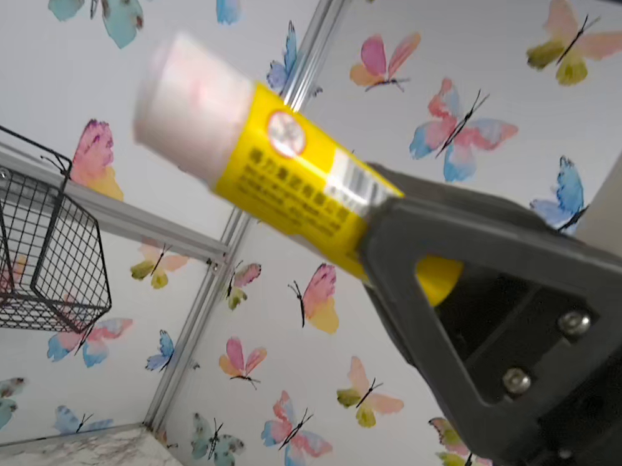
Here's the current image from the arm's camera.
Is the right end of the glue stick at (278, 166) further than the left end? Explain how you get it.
Ends: right (389, 249); left (147, 68)
Axis, left to right (right, down, forward): [0.82, 0.51, 0.26]
Result: yes
